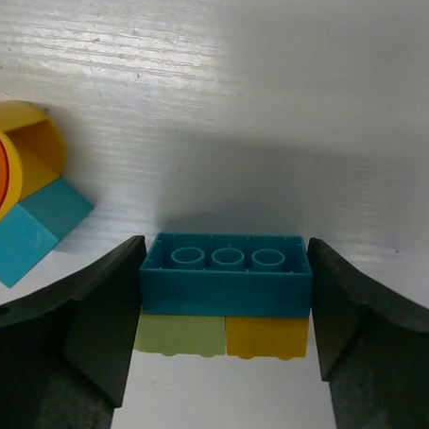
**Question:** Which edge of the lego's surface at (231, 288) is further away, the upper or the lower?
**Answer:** The lower edge

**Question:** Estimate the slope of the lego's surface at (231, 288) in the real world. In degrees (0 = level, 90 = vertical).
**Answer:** 2°

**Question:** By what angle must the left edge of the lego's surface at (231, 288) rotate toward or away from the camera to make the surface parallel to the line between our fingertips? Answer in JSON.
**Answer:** {"turn": "toward", "degrees": 2}

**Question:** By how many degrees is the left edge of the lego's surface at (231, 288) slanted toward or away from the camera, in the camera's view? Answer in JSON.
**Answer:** {"direction": "away", "degrees": 4}

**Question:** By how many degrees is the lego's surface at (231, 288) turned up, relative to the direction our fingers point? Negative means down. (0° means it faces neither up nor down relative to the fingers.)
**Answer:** 32

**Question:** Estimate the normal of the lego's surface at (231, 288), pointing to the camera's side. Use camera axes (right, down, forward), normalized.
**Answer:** [-0.10, 0.35, -0.93]

